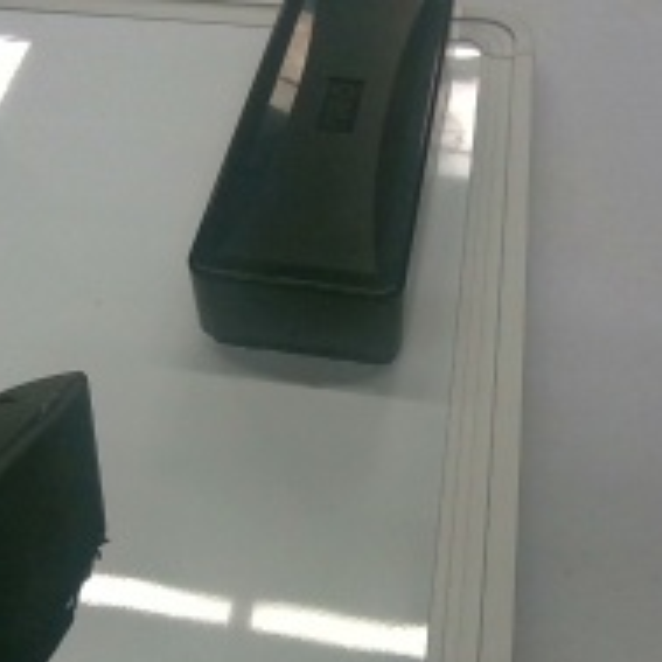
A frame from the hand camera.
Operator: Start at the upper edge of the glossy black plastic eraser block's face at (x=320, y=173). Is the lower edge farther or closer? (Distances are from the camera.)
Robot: closer
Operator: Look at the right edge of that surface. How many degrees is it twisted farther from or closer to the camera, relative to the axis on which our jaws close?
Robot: 0 deg
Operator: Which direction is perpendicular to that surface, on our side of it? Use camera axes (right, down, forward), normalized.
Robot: (-0.01, -0.58, -0.81)
